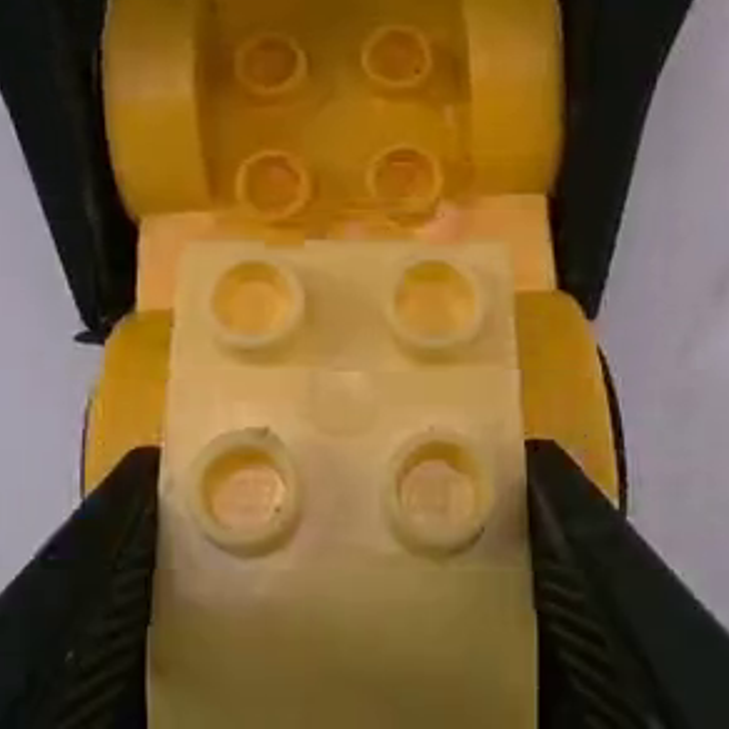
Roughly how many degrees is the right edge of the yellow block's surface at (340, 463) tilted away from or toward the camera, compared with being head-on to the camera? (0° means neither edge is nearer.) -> 1° toward
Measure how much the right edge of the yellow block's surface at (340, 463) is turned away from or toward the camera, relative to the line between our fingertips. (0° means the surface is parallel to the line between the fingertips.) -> 0°
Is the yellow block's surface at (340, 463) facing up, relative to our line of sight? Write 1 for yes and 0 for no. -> 1
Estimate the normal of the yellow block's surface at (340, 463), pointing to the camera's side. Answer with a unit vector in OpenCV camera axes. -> [0.00, -0.27, -0.96]
